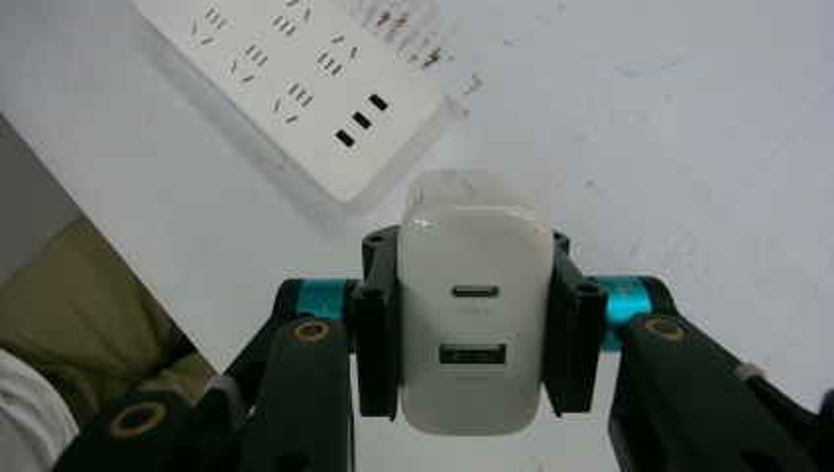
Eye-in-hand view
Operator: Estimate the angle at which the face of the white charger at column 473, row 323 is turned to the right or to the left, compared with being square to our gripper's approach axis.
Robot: 1° left
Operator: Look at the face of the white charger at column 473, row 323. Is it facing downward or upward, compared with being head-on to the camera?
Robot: Down
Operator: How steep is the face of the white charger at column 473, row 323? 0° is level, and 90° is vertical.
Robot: 26°
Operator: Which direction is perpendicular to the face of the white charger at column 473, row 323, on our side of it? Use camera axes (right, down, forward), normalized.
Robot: x=0.00, y=0.27, z=-0.96
